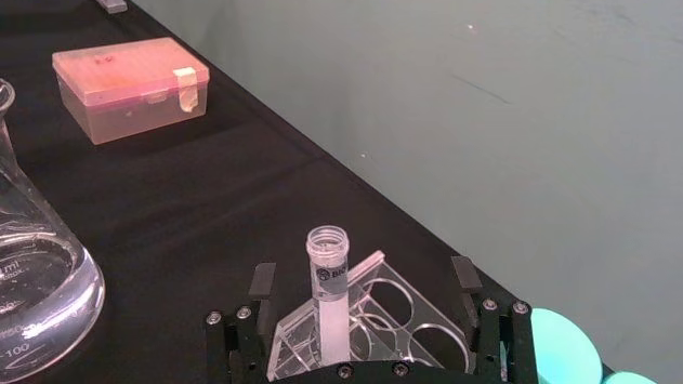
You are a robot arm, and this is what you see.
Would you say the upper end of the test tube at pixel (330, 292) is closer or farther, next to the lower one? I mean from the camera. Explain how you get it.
Ends: upper (325, 226); lower (336, 364)
Axis, lower to upper (right, down, forward): (-0.06, -0.91, -0.42)
Result: closer
